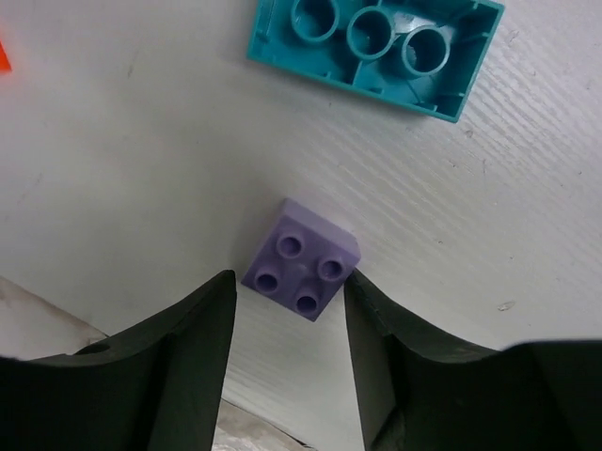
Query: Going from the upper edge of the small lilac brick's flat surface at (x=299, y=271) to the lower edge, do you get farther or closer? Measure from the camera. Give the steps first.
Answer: Normal (right, down, forward): [-0.07, 0.28, -0.96]
Result: farther
